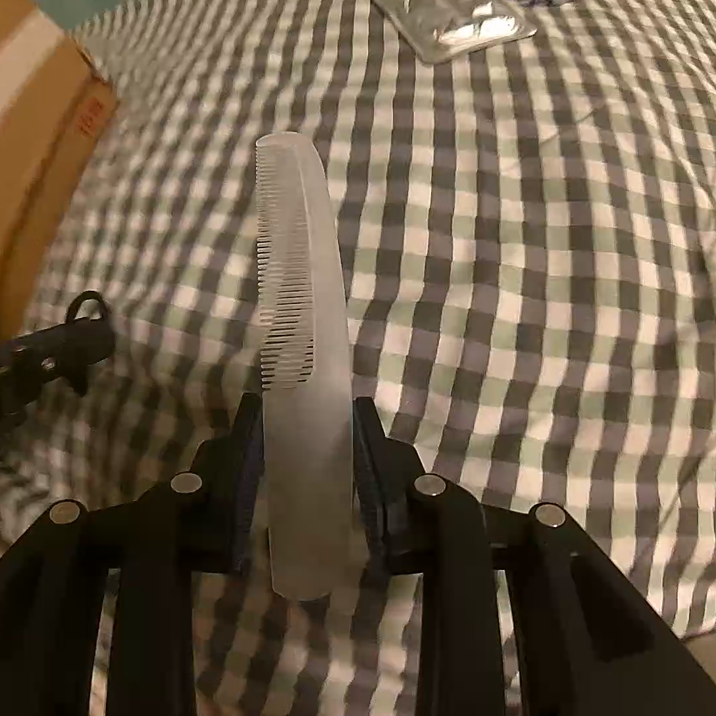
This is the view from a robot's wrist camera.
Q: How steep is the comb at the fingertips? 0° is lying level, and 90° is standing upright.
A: 1 degree
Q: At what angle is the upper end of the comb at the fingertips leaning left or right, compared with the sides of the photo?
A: Left by 4 degrees
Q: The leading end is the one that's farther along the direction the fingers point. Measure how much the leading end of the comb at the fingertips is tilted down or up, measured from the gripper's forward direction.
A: Up by 56 degrees
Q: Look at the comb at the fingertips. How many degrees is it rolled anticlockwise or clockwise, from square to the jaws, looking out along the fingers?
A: Anticlockwise by 5 degrees
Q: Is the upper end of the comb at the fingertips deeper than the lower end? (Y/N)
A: Y
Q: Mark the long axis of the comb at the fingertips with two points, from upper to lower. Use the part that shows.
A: column 287, row 132 and column 318, row 599
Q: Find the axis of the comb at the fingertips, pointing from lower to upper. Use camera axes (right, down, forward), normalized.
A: x=-0.10, y=-0.98, z=0.18
